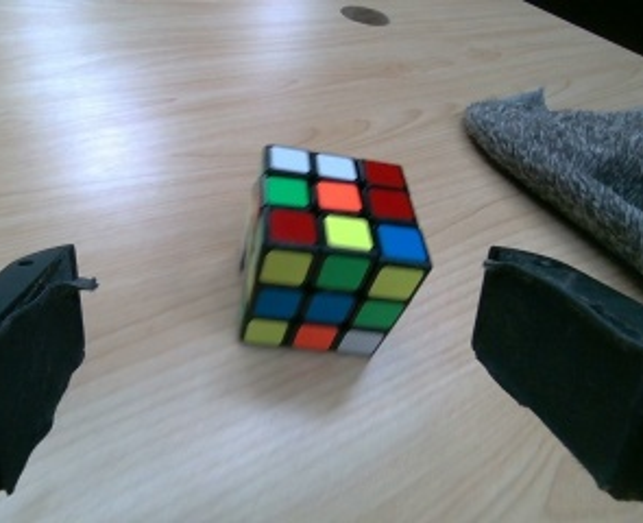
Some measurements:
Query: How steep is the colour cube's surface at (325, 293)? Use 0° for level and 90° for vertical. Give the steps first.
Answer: Normal (right, down, forward): (0.07, 0.70, -0.71)
Up: (0.26, -0.67, -0.70)
Result: 87°
